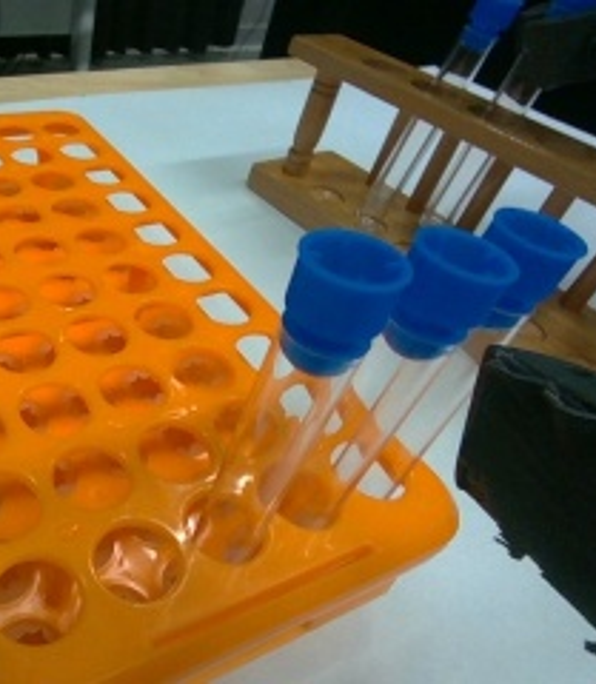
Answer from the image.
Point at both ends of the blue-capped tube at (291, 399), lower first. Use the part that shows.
(215, 559) and (367, 235)
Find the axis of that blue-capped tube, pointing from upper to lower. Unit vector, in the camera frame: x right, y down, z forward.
[-0.30, 0.71, 0.63]
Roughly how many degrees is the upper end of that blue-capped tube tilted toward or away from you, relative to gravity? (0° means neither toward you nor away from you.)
3 degrees toward.
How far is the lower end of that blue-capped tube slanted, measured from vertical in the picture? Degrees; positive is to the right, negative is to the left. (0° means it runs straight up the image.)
-25
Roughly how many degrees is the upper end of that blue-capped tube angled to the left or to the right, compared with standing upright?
0 degrees.
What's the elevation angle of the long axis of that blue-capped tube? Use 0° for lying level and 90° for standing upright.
87 degrees.
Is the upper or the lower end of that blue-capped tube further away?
Lower.
